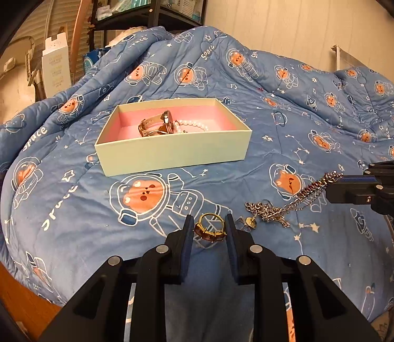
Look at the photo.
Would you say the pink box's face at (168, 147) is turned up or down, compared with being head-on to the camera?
Down.
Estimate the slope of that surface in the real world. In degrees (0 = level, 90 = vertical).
89°.
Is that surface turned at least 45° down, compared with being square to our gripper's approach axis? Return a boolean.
False
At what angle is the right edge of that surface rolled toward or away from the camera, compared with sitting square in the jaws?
Away from the camera by 17°.
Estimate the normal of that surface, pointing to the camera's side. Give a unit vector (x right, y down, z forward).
[0.24, 0.63, -0.74]
